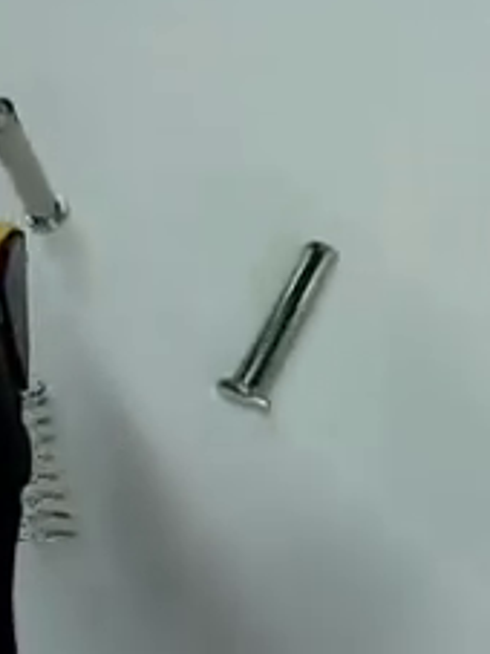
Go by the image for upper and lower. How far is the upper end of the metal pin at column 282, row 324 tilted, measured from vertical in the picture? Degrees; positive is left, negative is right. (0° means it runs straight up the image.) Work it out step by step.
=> Ends: upper column 325, row 244; lower column 238, row 403
Result: -29
